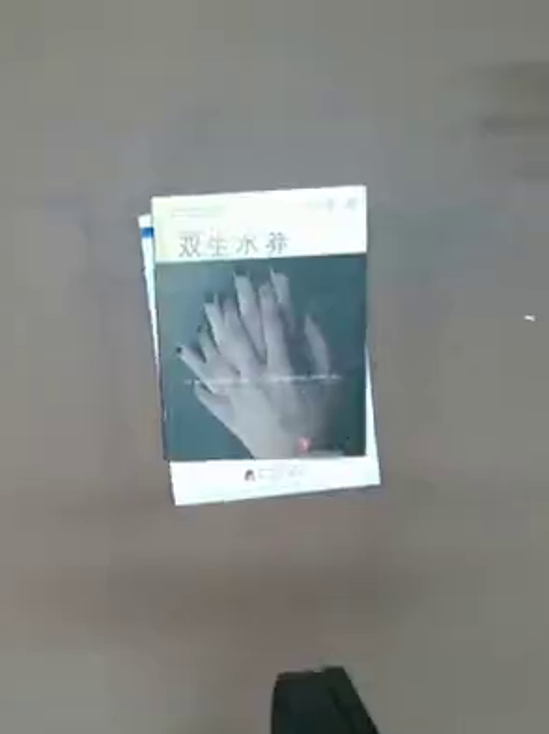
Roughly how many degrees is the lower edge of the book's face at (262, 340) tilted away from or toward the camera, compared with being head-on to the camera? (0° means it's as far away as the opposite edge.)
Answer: 1° away from the camera.
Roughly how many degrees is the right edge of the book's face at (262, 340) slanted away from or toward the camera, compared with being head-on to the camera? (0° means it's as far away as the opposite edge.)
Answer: 3° away from the camera.
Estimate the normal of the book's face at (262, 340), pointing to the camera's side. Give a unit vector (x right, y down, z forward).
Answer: [0.06, 0.05, -1.00]
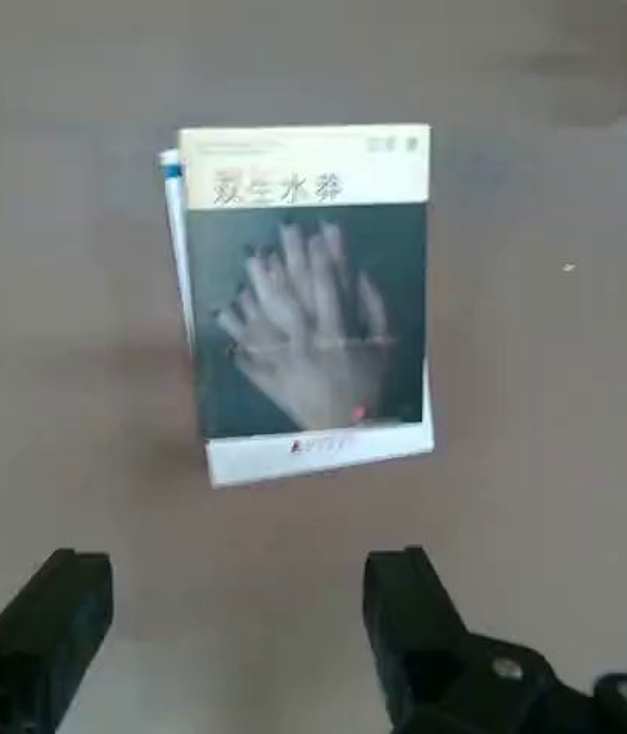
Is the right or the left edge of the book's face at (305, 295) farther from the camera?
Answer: The right edge.
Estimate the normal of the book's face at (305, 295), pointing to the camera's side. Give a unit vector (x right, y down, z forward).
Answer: [0.17, 0.20, -0.96]
